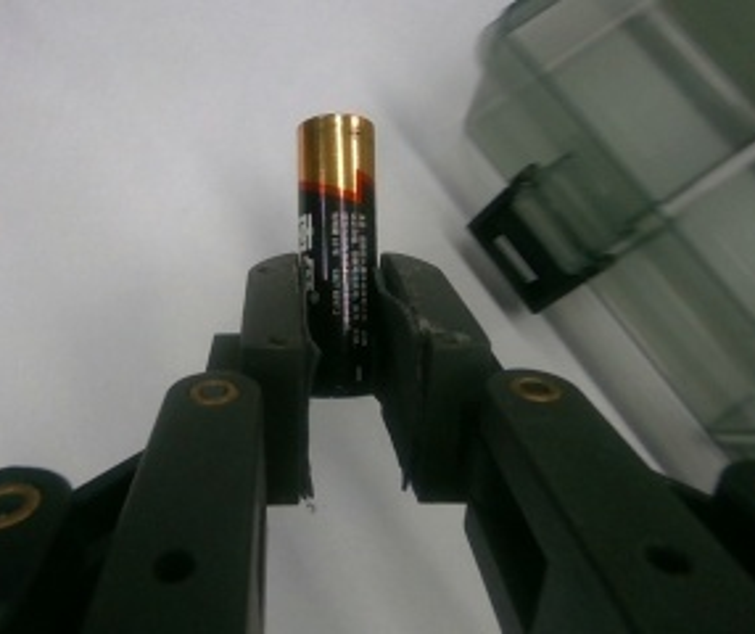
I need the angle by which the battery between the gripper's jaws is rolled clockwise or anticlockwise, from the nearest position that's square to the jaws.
anticlockwise by 3°
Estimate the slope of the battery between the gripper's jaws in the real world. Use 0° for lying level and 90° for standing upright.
13°
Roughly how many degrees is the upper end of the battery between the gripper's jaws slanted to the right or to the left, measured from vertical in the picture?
left by 2°
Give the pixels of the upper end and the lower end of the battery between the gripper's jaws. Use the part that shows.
[335, 114] and [347, 395]
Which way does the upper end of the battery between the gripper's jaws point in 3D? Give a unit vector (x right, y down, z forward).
(-0.04, -1.00, -0.05)
